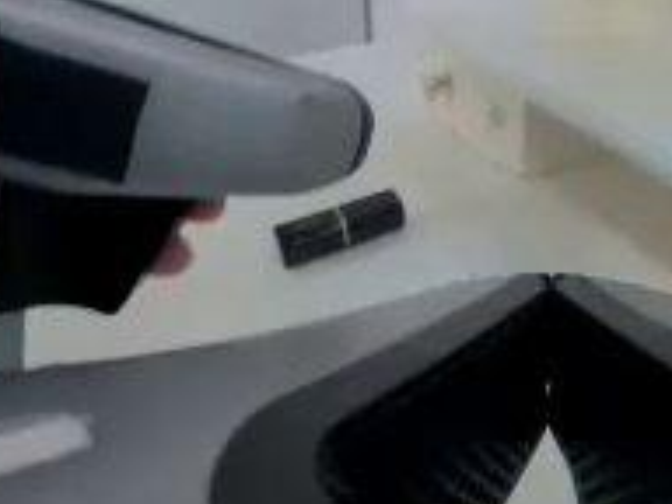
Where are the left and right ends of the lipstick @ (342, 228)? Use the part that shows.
(279, 249) and (404, 206)
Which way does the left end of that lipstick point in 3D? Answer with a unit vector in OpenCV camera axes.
(-0.94, 0.33, -0.11)
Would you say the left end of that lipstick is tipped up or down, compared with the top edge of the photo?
Down.
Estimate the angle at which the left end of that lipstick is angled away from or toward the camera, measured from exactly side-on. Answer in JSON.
{"direction": "toward", "degrees": 8}
